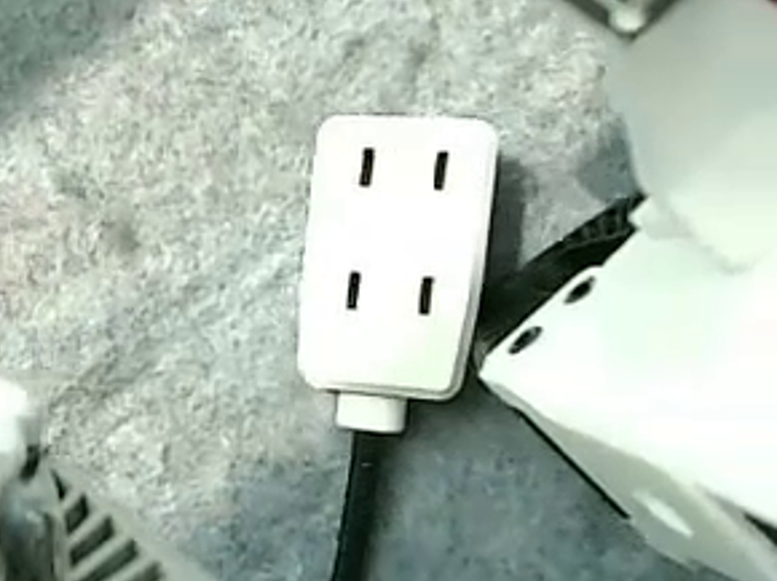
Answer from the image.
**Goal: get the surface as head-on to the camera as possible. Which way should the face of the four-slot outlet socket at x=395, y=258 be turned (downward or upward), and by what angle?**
Turn it 6° downward

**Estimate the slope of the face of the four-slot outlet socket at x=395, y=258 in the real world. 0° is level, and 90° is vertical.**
7°

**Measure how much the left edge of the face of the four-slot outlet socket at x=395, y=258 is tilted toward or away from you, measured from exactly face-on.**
3° toward me

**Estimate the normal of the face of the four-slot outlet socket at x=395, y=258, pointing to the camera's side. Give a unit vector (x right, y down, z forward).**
[0.06, -0.08, -1.00]

